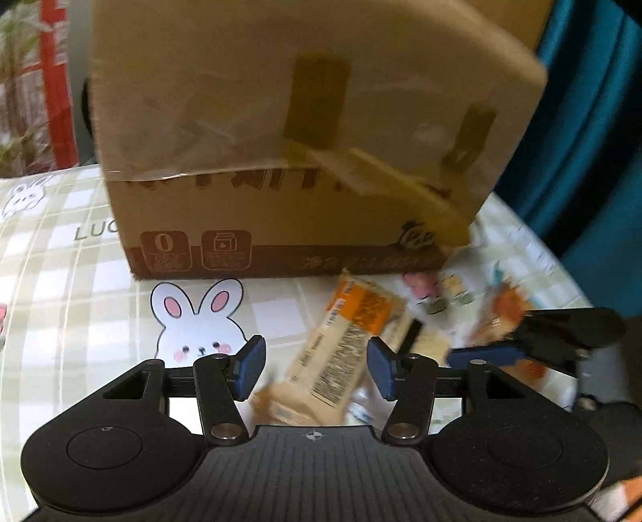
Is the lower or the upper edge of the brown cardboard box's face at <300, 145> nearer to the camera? the upper edge
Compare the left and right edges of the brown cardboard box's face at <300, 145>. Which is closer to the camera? the left edge
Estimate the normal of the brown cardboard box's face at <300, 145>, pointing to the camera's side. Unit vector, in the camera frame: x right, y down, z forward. x=0.22, y=0.74, z=-0.63
